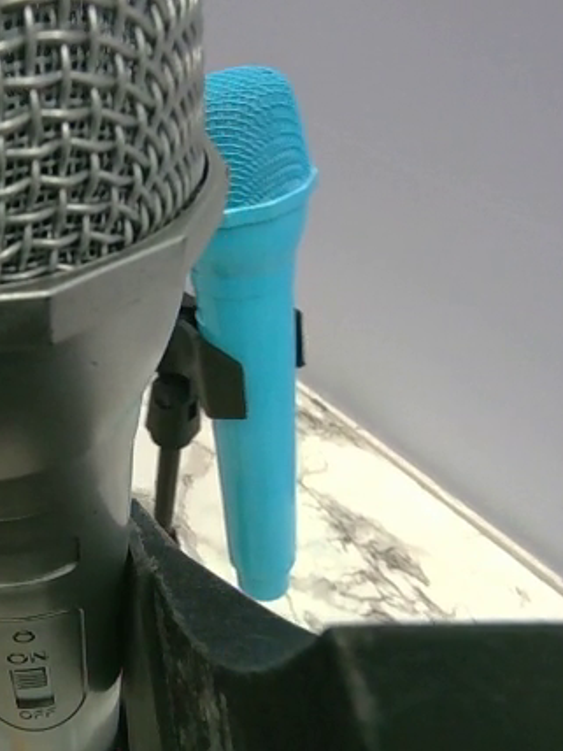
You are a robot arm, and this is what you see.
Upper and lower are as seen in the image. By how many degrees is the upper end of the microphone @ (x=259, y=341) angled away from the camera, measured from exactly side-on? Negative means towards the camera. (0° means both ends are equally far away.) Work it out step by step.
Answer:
Ends: upper (x=259, y=64); lower (x=258, y=599)
Axis, lower to upper (right, down, forward): [0.01, -0.79, -0.61]
Result: -40
